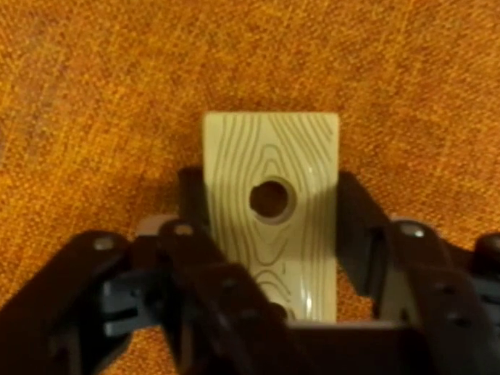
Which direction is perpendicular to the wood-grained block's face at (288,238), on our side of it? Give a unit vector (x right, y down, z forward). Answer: (0.17, 0.13, -0.98)
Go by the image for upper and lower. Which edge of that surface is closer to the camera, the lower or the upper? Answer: the upper edge
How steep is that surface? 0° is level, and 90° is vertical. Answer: 4 deg
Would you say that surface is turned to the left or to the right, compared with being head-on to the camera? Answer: to the right
